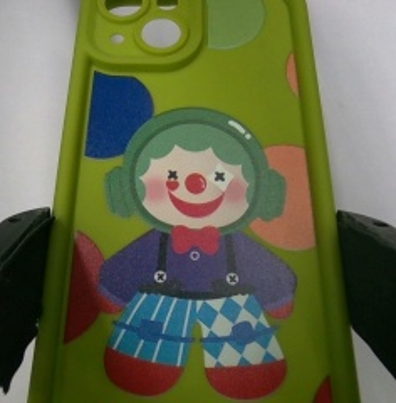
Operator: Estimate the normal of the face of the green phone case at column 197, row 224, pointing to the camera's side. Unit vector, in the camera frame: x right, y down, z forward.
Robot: x=0.08, y=-0.26, z=-0.96
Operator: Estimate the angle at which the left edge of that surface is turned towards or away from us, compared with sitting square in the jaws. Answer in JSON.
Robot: {"direction": "away", "degrees": 2}
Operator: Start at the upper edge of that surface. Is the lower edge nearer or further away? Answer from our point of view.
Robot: Nearer.
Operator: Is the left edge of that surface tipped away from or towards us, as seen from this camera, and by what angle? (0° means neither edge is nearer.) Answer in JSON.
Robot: {"direction": "towards", "degrees": 5}
